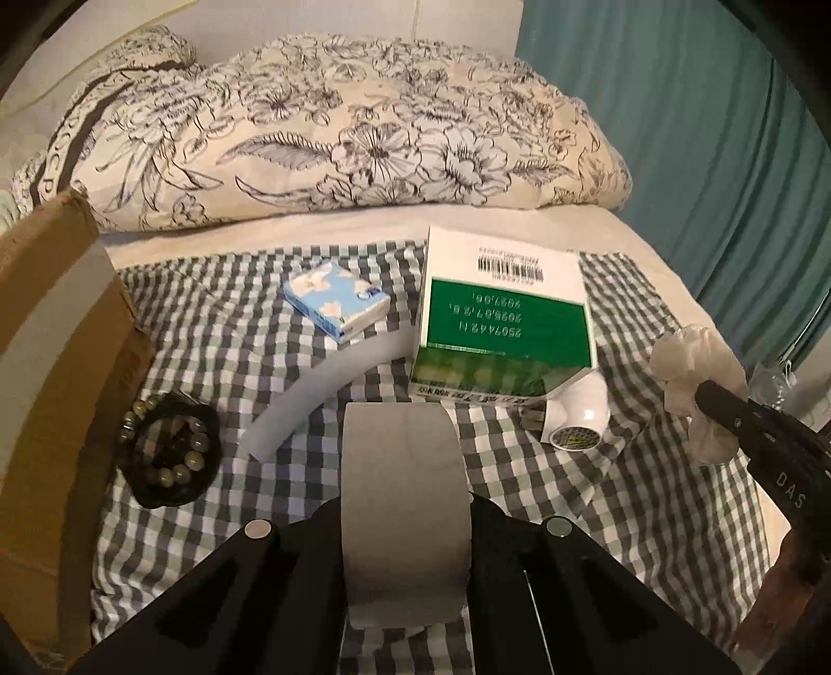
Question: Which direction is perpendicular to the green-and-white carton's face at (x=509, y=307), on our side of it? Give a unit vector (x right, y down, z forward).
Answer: (0.09, -0.43, -0.90)

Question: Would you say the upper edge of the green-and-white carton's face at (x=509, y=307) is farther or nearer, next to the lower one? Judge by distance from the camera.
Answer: farther

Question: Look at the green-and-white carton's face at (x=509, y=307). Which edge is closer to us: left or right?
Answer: left

